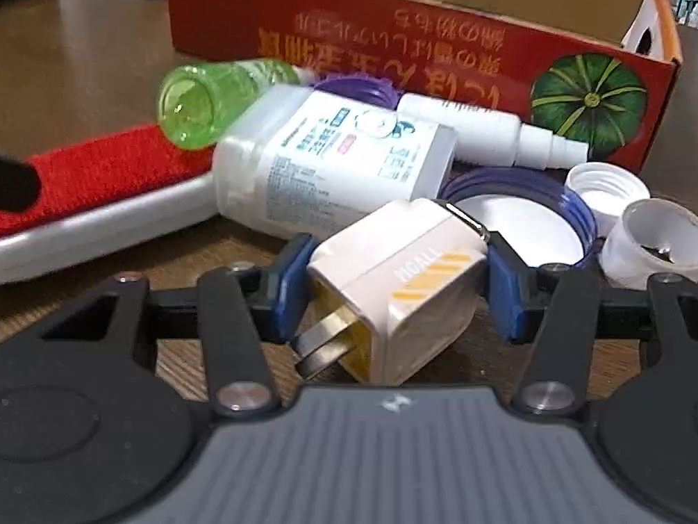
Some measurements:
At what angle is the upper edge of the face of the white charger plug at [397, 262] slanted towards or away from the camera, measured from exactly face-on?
39° away
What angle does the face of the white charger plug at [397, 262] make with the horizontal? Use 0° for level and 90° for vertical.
5°
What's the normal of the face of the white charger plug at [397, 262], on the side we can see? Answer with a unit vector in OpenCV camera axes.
(0.03, -0.62, -0.78)
